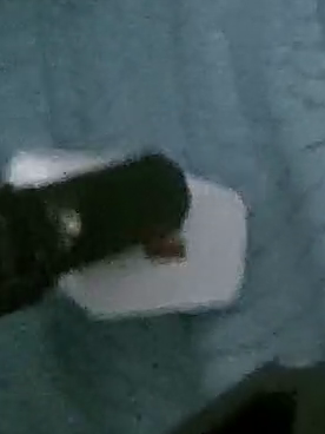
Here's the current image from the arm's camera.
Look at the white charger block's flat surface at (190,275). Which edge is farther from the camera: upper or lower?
lower

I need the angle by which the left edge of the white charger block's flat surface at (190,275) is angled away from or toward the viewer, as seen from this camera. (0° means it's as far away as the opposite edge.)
36 degrees toward

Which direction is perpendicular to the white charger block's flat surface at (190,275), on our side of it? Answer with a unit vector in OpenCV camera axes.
(0.53, 0.23, -0.81)

